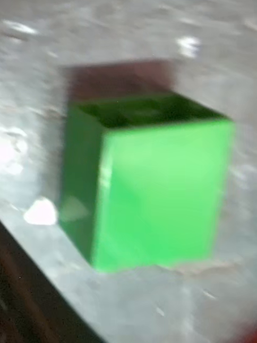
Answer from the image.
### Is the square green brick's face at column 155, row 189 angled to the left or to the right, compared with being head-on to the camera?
to the right

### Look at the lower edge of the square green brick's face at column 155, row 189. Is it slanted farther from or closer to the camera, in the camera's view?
farther from the camera

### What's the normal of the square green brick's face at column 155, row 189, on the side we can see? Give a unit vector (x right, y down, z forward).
x=0.58, y=0.51, z=-0.64

